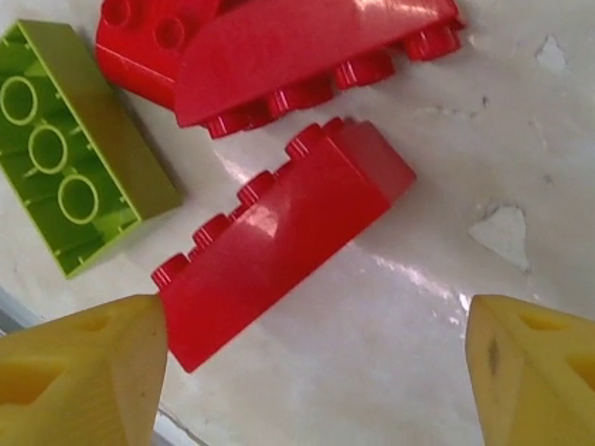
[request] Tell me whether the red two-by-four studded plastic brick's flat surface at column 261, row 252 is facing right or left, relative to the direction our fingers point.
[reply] Left
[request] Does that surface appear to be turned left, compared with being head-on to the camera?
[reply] Yep
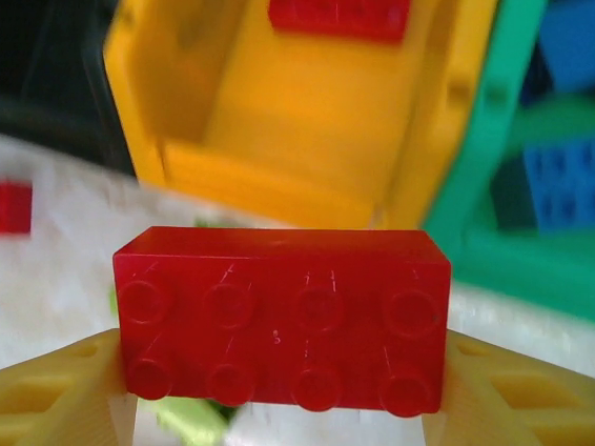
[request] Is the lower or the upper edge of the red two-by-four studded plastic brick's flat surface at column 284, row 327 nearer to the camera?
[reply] Upper
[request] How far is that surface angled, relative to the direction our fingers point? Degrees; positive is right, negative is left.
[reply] -5
